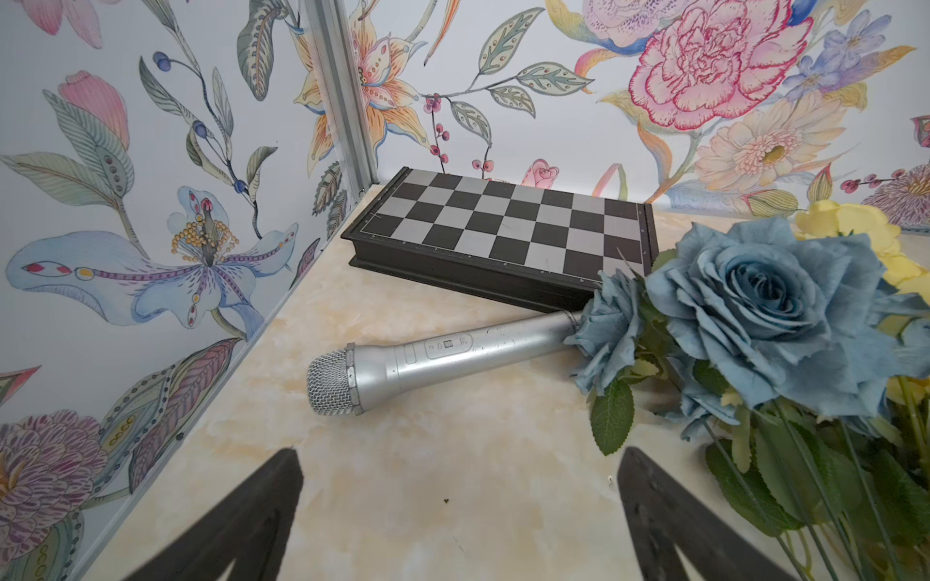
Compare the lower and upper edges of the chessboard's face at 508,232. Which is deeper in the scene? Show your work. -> Normal (right, down, forward): (-0.01, -0.70, -0.72)
Result: upper
